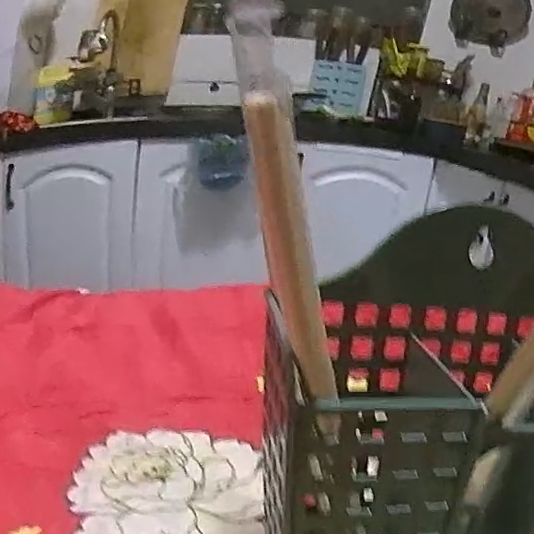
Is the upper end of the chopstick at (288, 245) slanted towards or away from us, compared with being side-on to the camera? towards us
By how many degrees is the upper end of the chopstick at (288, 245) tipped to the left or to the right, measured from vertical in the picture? to the left by 11 degrees
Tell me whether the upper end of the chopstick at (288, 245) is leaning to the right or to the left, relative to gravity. to the left
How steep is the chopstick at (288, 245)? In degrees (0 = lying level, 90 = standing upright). 72 degrees
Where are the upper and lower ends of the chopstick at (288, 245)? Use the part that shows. (261, 89) and (321, 402)
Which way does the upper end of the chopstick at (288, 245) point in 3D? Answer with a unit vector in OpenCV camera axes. [-0.22, -0.90, -0.38]
